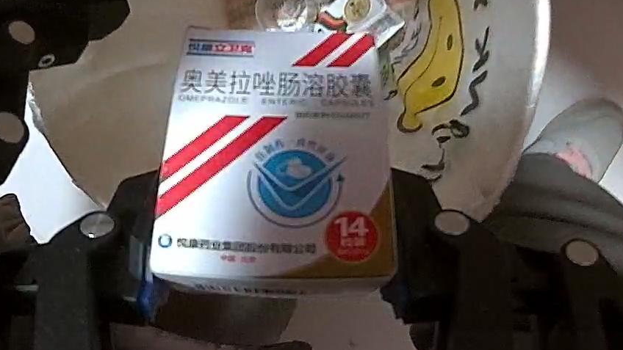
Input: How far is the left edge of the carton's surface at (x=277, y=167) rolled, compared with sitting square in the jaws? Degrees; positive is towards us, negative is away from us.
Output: 0
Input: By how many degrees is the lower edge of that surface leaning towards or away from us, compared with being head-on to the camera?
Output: 21° towards us.
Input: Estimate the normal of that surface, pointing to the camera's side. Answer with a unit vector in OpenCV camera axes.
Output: (0.08, -0.34, -0.94)
